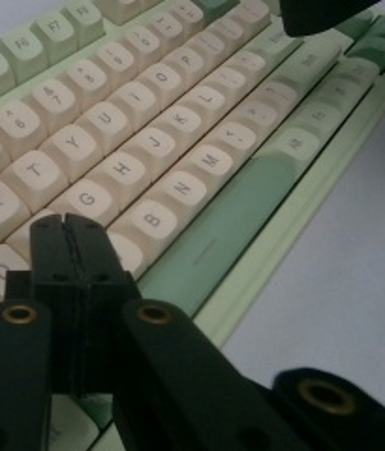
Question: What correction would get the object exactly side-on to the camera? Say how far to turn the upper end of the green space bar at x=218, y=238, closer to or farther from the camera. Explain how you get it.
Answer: Ends: upper x=285, y=159; lower x=157, y=308
Axis, lower to upper (right, down, forward): [0.48, -0.56, 0.68]
Result: Turn it closer to the camera by 46 deg

